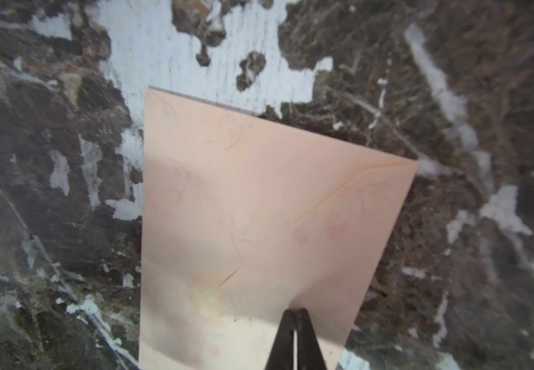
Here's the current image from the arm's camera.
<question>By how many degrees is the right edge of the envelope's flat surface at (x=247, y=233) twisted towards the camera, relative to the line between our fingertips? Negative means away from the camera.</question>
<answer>14</answer>
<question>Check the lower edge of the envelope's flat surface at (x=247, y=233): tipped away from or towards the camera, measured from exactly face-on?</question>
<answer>Away.</answer>
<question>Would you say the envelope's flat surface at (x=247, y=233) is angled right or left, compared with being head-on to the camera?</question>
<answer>Left.</answer>
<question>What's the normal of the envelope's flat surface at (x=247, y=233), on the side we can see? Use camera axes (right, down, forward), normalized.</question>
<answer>x=-0.35, y=0.23, z=-0.91</answer>
